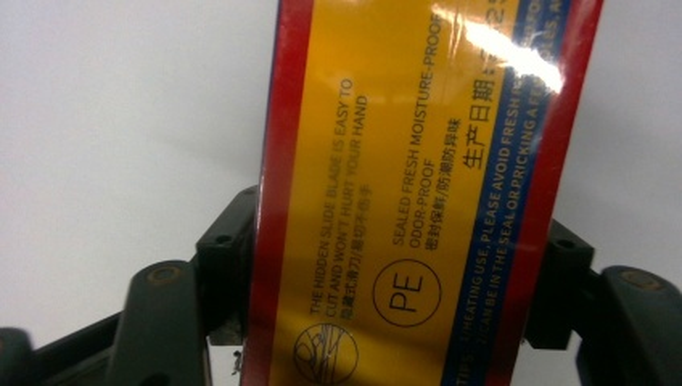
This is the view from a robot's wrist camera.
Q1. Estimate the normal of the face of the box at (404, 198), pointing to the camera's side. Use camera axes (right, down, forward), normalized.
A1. [-0.11, 0.19, -0.98]

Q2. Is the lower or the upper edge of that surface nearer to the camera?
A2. Upper.

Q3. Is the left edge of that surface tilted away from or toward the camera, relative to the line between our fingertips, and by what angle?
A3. 6 degrees away.

